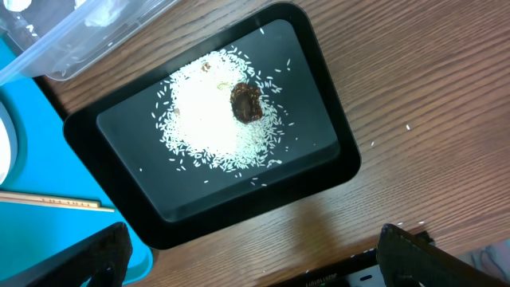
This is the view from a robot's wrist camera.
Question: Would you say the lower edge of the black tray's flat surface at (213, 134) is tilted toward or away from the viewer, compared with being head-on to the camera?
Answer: away from the viewer

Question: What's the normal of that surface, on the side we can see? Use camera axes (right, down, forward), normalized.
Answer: [-0.04, 0.35, -0.93]

